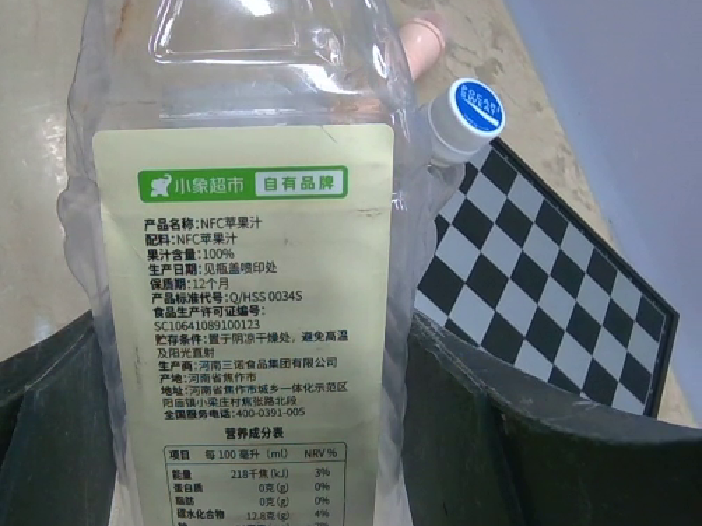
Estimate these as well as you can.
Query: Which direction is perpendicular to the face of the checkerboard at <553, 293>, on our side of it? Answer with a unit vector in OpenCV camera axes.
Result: (0.52, -0.27, -0.81)
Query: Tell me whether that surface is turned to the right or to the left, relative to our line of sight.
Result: Right
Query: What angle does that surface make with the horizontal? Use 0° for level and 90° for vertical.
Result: 3 deg
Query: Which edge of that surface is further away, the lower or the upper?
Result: Upper
